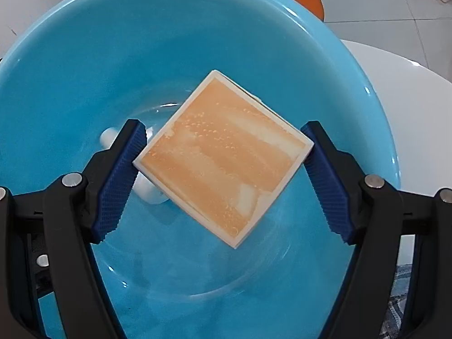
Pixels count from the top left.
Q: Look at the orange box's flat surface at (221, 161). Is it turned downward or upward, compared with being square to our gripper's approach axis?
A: Up
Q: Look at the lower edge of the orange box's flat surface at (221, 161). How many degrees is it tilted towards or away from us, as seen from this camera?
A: 6 deg towards
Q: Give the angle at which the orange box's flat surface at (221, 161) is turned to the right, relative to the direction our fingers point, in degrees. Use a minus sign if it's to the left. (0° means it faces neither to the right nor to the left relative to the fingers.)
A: 0
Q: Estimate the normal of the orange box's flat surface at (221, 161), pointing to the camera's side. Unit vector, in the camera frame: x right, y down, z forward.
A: (0.03, -0.08, -1.00)
